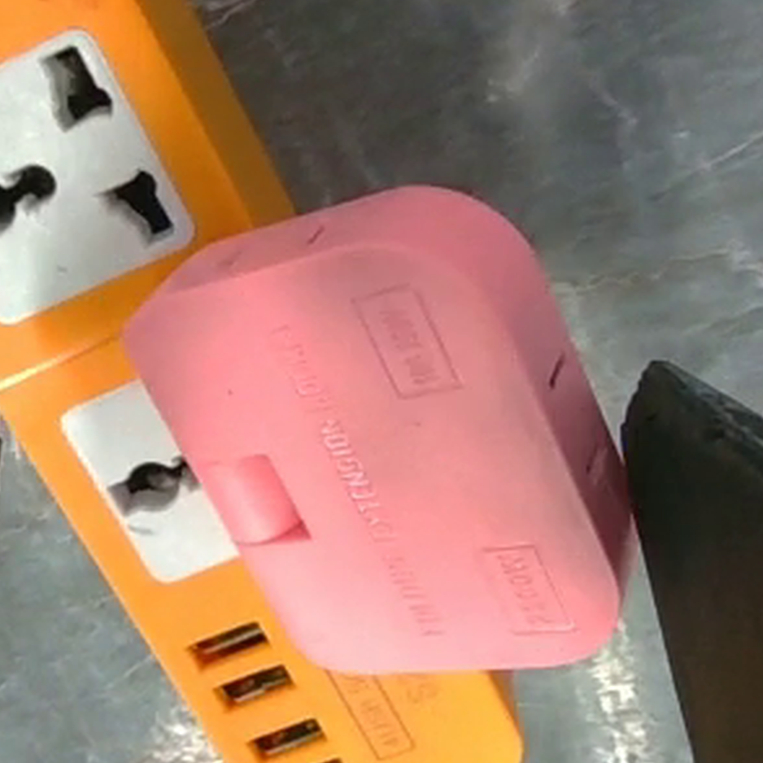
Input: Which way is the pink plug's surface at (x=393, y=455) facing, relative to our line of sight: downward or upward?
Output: down
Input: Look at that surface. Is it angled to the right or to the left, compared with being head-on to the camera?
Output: left
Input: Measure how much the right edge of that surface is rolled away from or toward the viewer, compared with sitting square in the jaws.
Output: 20 degrees toward
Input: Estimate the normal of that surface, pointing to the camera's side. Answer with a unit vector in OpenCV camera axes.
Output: (-0.30, 0.53, -0.79)
